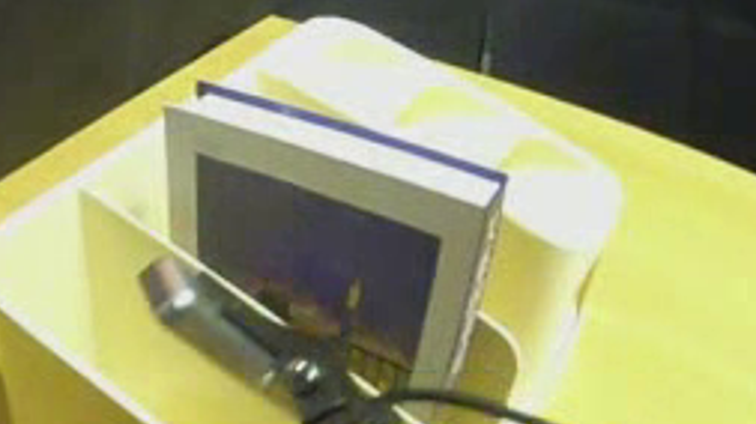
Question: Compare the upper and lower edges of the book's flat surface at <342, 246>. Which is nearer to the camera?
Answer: Upper.

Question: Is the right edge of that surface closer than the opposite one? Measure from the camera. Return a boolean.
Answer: True

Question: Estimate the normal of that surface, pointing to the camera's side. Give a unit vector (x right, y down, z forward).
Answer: x=-0.40, y=0.53, z=-0.75

